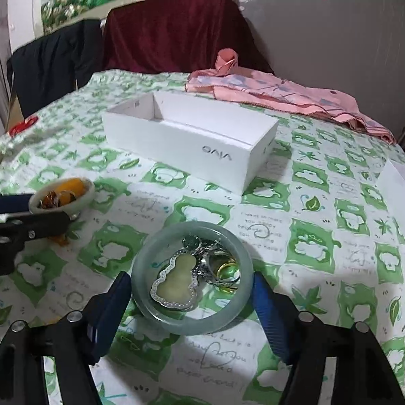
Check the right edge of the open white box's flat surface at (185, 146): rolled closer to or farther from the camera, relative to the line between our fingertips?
Closer
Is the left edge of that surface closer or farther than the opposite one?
Farther
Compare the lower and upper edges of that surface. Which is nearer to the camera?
Upper
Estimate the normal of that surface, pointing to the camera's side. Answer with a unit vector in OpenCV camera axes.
[-0.53, 0.56, -0.64]
